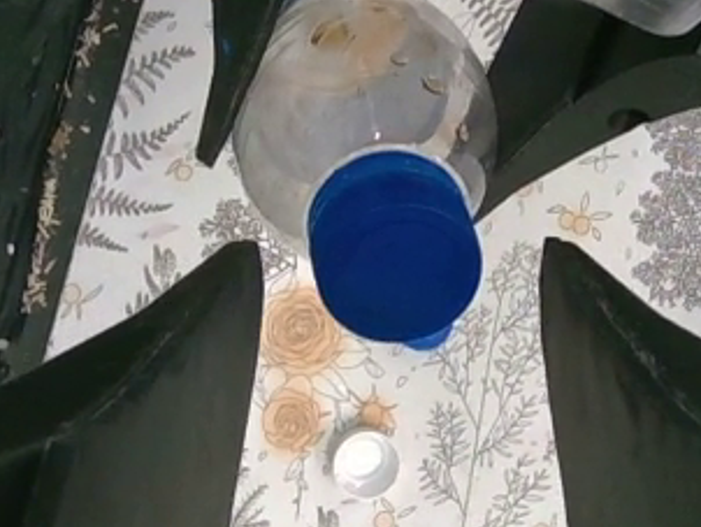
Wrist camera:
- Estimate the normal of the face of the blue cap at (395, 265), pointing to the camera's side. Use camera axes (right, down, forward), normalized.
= x=0.06, y=0.45, z=-0.89
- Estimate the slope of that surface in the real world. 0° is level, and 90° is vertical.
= 23°
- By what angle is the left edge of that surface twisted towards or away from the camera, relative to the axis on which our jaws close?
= towards by 7°
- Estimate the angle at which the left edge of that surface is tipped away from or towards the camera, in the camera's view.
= towards by 7°
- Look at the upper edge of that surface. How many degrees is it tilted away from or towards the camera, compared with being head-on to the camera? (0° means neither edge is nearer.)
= towards by 27°
